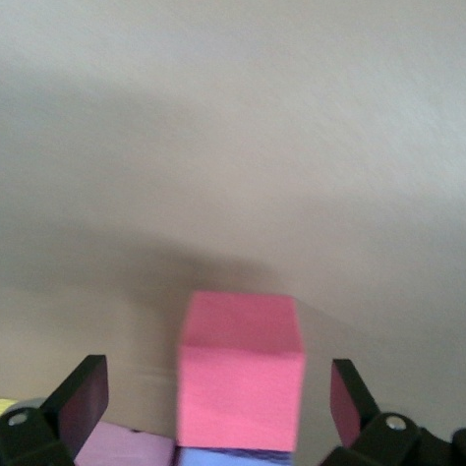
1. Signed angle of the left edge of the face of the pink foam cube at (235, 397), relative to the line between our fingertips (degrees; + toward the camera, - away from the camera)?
-1
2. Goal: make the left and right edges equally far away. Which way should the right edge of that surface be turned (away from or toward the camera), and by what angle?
turn it away from the camera by 3°
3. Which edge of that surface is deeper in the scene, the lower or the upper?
lower
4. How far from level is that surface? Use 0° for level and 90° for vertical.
2°
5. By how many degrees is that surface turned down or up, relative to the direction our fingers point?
down by 9°
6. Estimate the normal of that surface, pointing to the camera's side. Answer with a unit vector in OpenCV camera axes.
x=-0.05, y=0.25, z=-0.97
